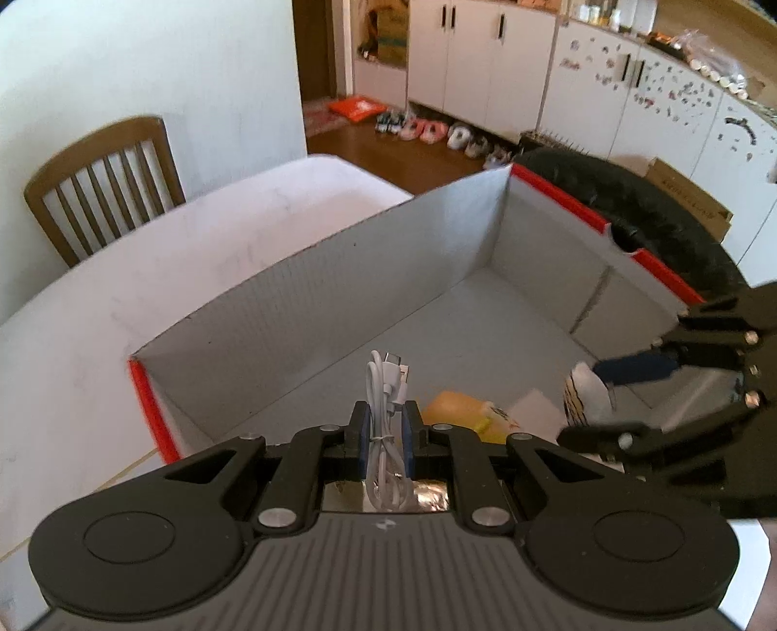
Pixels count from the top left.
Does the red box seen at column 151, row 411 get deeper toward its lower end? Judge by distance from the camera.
nope

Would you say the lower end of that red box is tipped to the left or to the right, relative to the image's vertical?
right

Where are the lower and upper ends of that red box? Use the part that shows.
column 174, row 462 and column 132, row 358

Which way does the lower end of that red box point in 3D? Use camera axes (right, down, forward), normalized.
[0.66, 0.60, -0.46]

